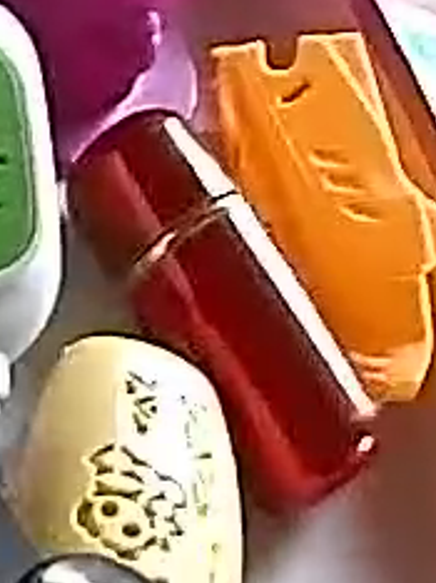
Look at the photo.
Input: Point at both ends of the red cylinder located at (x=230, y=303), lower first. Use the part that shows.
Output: (x=349, y=479) and (x=104, y=130)
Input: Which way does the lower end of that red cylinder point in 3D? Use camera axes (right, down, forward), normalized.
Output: x=0.59, y=0.77, z=-0.23
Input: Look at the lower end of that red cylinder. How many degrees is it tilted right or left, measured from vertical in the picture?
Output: Right by 35 degrees.
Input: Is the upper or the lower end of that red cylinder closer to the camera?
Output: The lower end.
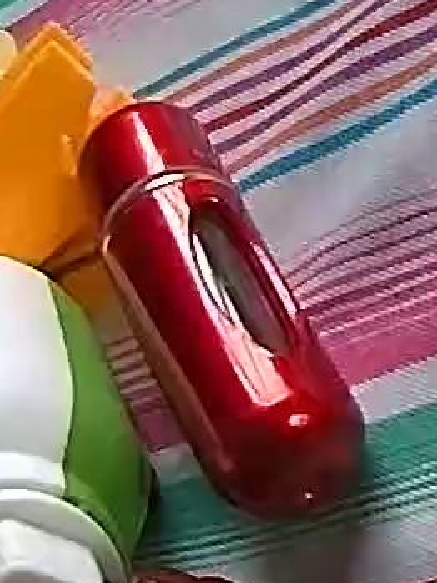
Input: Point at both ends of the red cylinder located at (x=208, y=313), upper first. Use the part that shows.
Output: (x=122, y=107) and (x=313, y=510)
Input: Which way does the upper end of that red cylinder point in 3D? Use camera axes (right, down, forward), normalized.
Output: x=-0.38, y=-0.76, z=0.52
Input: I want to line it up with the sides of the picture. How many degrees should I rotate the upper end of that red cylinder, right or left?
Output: Turn it right by 25 degrees.
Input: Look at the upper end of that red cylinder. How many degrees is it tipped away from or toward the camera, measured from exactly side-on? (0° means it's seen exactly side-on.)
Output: Away from the camera by 32 degrees.
